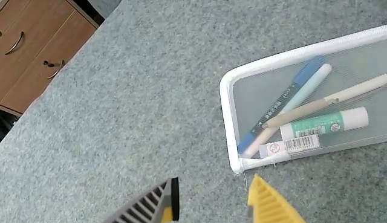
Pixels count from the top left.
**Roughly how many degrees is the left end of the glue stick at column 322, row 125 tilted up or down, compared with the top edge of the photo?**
11 degrees down

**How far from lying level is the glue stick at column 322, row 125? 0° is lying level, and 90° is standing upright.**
4 degrees

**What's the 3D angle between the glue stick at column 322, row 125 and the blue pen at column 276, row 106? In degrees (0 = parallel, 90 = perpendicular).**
40 degrees

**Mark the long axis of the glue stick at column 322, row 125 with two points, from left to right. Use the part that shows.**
column 281, row 132 and column 368, row 116

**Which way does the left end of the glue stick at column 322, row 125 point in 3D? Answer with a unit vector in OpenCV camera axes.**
(-0.95, 0.22, 0.23)

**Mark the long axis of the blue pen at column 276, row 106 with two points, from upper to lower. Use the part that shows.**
column 322, row 55 and column 237, row 151

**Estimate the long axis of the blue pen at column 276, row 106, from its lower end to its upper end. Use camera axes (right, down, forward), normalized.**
(0.65, -0.76, 0.07)

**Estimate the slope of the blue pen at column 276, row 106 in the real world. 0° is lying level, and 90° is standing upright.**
1 degree

